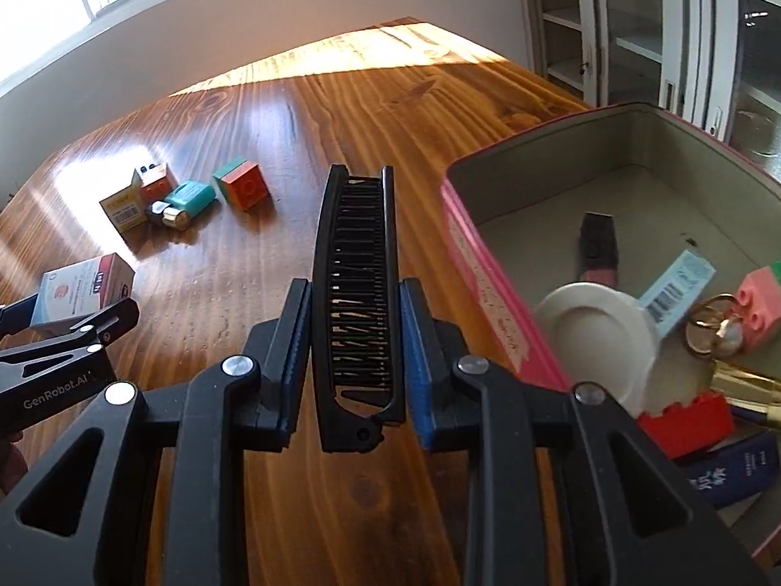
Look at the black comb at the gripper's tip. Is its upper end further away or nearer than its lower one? Further away
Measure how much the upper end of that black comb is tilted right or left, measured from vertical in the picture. Left by 1°
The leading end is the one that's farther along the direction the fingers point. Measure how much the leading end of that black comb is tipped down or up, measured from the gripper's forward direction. Up by 36°
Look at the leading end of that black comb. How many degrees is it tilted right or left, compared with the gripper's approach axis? 0°
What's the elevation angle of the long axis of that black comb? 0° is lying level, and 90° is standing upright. 15°
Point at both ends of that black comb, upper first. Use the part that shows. (x=357, y=164) and (x=361, y=452)
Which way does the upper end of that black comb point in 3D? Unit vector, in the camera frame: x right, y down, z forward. (-0.05, -0.91, 0.41)
